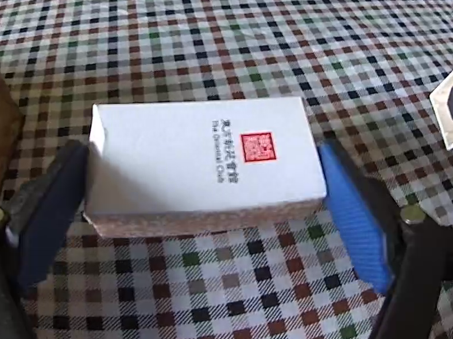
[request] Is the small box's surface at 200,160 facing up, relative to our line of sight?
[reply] Yes
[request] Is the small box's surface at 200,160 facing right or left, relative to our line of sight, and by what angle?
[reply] Right by 2°
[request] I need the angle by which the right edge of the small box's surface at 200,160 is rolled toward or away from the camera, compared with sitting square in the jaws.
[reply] Away by 1°
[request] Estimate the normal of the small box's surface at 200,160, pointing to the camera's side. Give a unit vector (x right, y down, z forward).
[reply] x=0.09, y=-0.40, z=-0.91
